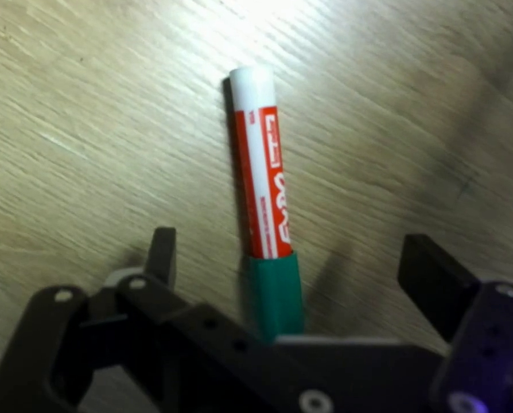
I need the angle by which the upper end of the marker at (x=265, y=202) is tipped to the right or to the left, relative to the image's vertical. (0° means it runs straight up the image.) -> 7° left
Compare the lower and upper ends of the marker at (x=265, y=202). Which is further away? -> lower
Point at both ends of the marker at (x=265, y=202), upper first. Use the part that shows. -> (x=248, y=66) and (x=283, y=340)
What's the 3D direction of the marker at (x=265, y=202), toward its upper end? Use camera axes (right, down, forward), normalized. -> [-0.12, -0.98, -0.14]
